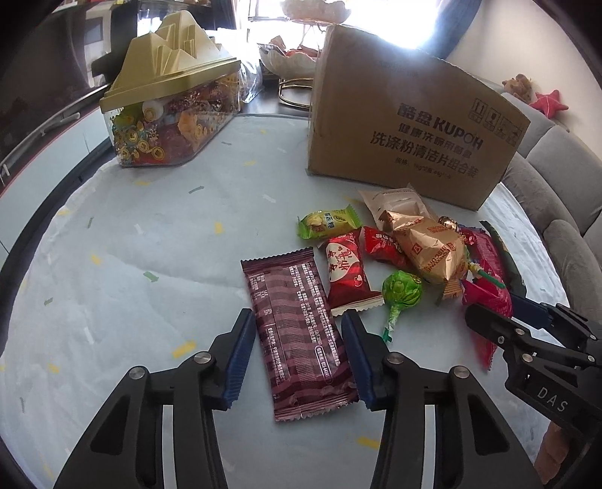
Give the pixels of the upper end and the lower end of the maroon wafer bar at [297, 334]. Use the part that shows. [276, 252] and [319, 414]
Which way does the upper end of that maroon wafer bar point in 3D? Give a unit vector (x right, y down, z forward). [-0.25, -0.80, 0.55]
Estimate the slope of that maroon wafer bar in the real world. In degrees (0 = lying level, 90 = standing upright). 4 degrees
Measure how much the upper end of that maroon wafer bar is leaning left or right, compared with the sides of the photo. left by 15 degrees
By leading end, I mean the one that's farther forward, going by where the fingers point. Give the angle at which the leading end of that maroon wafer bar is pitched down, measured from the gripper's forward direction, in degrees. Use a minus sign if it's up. -42
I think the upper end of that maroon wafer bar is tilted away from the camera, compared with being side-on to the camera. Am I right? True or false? true
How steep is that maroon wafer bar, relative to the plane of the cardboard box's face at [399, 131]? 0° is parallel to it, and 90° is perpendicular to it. 72 degrees
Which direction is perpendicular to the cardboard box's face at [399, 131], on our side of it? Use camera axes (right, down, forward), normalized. [-0.05, 0.78, -0.63]
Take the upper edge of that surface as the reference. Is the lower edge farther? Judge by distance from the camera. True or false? true
